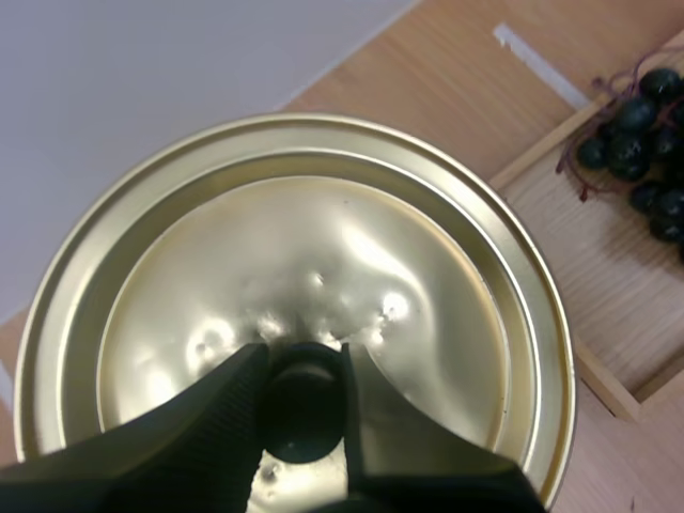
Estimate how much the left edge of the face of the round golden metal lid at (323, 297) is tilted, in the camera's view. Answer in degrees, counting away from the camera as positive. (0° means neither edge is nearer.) 3
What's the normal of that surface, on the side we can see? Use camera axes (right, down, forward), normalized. (-0.01, -0.03, -1.00)
